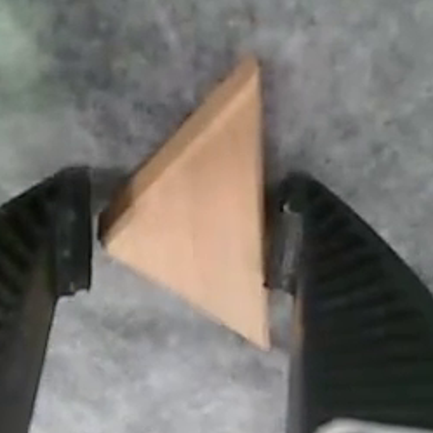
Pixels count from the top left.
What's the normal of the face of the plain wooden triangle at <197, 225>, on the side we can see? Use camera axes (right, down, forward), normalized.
(0.03, 0.58, -0.82)
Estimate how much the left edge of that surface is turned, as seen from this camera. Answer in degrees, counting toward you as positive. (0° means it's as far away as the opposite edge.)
0
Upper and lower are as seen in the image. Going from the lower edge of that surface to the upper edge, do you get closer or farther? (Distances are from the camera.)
Closer
